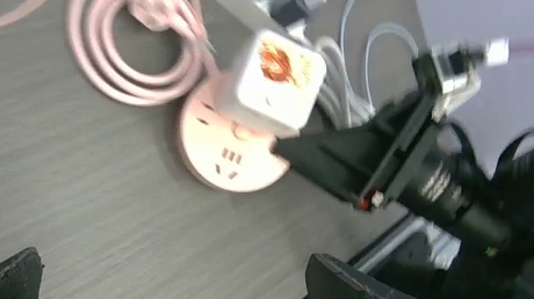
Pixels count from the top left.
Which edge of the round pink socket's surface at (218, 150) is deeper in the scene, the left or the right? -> the right edge
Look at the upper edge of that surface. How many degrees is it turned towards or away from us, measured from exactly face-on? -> away from us by 6 deg
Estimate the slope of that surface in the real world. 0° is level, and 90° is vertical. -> 22 deg
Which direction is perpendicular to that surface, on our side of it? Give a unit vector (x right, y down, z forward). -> x=0.37, y=-0.09, z=-0.93
